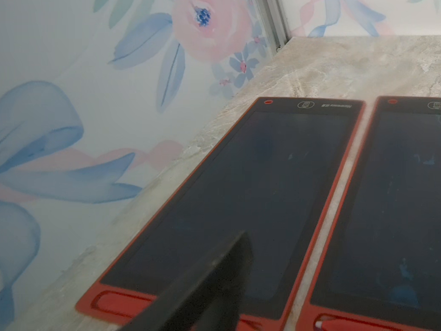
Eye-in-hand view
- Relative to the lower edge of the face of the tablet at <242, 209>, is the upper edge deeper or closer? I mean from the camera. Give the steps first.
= Normal (right, down, forward): [-0.40, -0.70, -0.59]
Result: deeper
